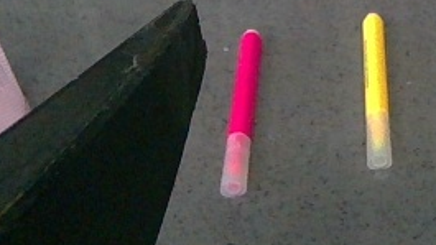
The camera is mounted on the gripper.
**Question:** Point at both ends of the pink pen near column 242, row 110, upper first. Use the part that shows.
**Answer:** column 252, row 30 and column 232, row 196

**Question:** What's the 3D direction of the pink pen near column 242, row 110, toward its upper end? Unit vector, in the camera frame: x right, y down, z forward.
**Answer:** (0.09, -0.78, 0.62)

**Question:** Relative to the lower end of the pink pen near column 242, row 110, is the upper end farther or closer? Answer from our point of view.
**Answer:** Farther.

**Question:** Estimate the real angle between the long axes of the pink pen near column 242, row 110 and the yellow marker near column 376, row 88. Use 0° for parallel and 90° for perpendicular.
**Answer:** 2 deg.

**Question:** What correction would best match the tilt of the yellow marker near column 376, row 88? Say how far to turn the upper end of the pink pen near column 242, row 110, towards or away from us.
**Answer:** Turn it 1 deg away from us.

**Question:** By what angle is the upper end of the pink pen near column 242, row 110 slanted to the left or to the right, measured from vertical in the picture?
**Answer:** 7 deg right.

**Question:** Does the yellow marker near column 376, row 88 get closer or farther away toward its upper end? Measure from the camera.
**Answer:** Farther away.

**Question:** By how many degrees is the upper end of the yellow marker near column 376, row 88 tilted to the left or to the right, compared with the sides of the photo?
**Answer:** 3 deg left.

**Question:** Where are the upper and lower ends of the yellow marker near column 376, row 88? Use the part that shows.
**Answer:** column 372, row 13 and column 380, row 168

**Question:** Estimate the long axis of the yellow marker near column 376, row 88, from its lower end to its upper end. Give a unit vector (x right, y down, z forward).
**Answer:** (0.12, -0.77, 0.62)

